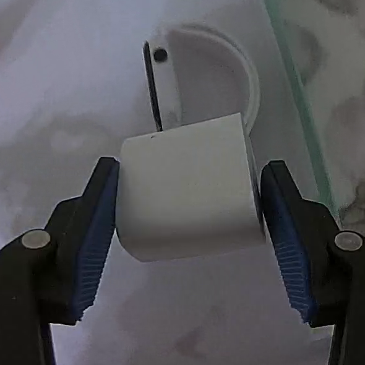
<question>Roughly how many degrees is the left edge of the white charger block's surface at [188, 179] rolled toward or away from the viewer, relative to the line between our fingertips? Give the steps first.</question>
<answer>Normal (right, down, forward): x=-0.25, y=-0.35, z=-0.90
Line between the fingertips: x=1.00, y=0.00, z=-0.01
Result: away by 14 degrees</answer>
